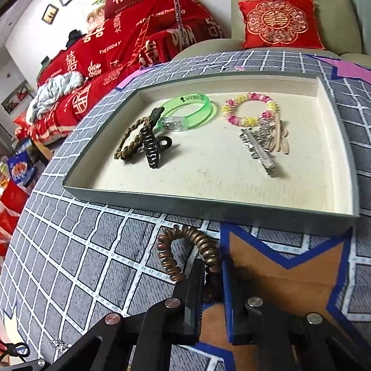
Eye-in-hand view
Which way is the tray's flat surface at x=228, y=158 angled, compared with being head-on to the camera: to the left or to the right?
left
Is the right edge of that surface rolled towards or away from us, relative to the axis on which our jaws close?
towards
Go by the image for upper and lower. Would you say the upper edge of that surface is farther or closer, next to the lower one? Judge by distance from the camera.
farther
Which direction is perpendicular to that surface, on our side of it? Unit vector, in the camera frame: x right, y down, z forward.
(-0.33, -0.57, -0.75)
